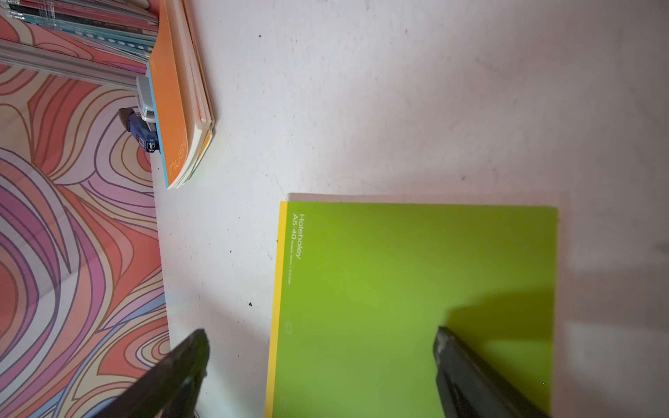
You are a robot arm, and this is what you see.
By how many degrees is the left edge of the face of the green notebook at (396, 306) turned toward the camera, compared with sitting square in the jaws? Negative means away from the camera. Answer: -40
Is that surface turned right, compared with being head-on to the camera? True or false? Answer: false
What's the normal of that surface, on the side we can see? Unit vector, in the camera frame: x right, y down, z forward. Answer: x=-0.61, y=0.02, z=-0.79
